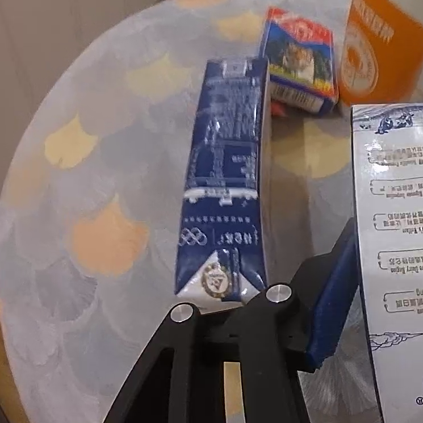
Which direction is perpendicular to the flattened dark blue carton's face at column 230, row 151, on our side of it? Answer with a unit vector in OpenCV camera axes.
(-0.30, -0.49, -0.82)
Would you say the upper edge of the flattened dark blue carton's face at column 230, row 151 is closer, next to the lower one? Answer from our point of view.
Nope.
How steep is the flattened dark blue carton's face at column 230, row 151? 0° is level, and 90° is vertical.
4°.
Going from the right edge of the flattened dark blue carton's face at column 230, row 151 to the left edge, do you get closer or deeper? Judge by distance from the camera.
Deeper.
